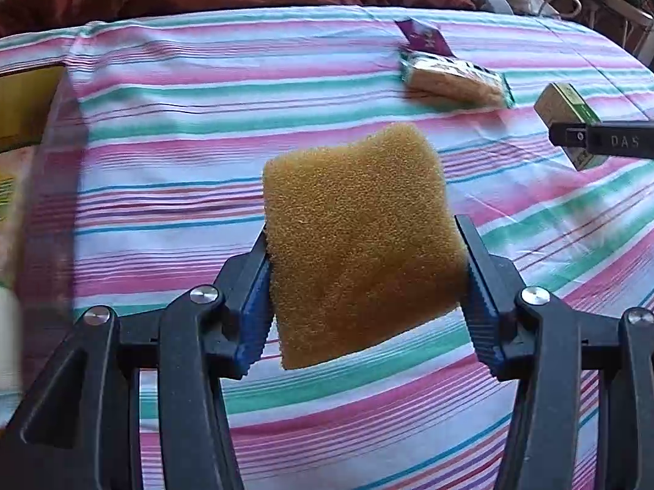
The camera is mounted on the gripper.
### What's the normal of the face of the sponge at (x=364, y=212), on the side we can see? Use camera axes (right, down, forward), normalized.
x=-0.09, y=-0.35, z=-0.93

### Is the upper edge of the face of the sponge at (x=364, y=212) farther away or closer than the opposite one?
farther away

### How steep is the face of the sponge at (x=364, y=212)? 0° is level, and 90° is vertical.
18°

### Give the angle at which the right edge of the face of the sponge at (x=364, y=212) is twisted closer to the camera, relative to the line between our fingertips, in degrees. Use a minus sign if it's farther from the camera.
1

